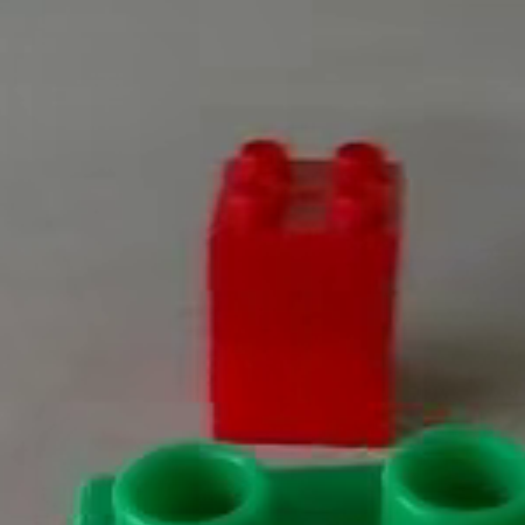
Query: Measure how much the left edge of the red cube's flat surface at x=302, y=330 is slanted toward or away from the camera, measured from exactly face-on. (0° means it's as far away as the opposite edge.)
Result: 2° away from the camera
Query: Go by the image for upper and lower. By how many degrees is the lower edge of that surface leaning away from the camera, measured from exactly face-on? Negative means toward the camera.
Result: 22
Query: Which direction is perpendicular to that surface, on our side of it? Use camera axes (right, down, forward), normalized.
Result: x=-0.05, y=0.33, z=-0.94
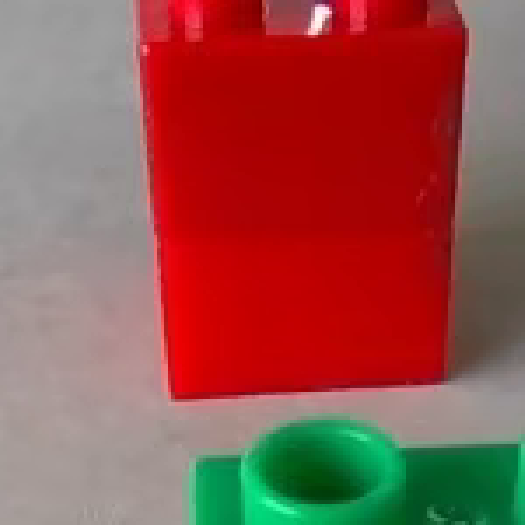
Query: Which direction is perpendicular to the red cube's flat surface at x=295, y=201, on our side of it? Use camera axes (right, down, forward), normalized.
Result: x=0.08, y=0.42, z=-0.90
